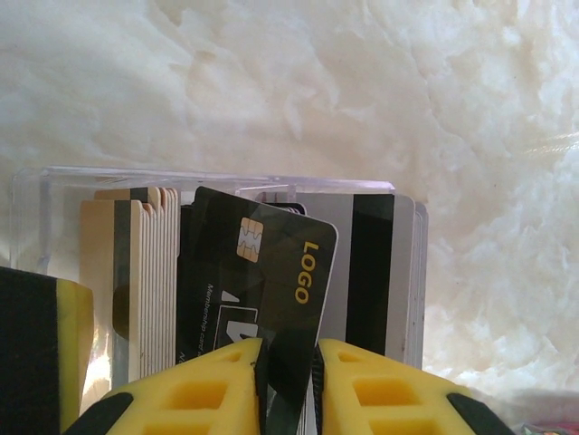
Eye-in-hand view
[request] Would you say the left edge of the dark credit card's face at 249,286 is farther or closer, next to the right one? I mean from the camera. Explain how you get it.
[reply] Normal (right, down, forward): [-0.42, 0.01, -0.91]
Result: farther
